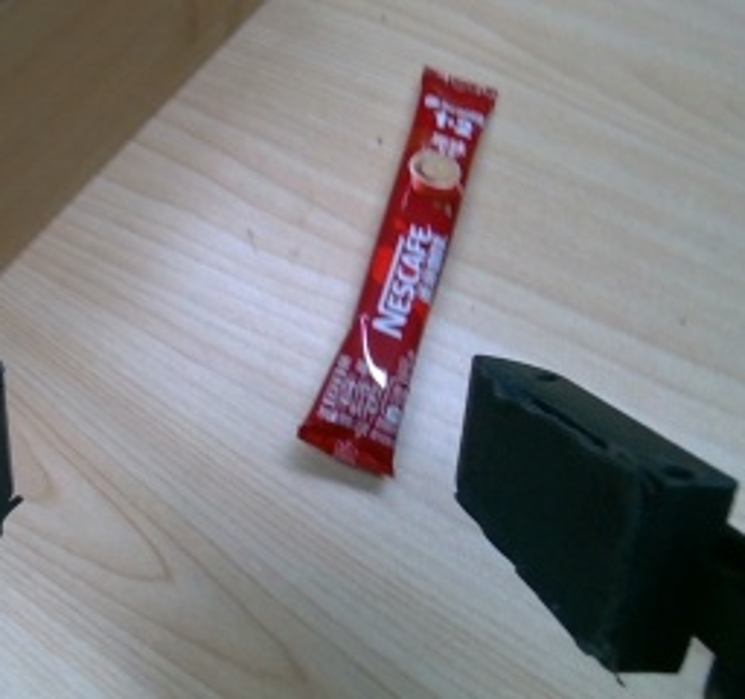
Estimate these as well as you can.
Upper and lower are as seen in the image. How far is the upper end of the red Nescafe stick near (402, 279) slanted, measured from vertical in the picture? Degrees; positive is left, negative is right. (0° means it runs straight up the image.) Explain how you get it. Ends: upper (464, 74); lower (346, 462)
Result: -17
